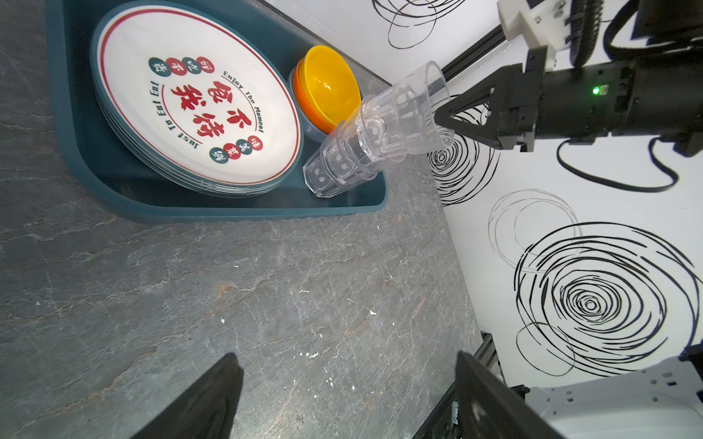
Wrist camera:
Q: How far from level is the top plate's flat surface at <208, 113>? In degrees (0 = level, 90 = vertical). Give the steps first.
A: Normal (right, down, forward): x=0.67, y=-0.31, z=-0.67
Up: x=0.69, y=-0.30, z=-0.66
Result: 1°
